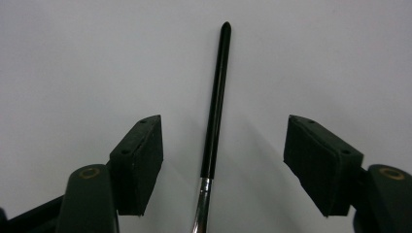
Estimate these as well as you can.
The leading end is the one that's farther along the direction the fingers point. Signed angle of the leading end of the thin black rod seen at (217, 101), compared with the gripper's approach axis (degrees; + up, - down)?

54

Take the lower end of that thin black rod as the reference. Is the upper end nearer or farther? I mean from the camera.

Farther.

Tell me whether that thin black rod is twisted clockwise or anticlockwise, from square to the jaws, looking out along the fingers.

Clockwise.

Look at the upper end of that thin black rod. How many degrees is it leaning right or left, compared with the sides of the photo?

Right by 8°.

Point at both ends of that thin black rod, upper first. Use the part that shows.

(227, 21) and (207, 177)

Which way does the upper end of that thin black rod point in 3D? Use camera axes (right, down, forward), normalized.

[0.14, -0.94, 0.31]

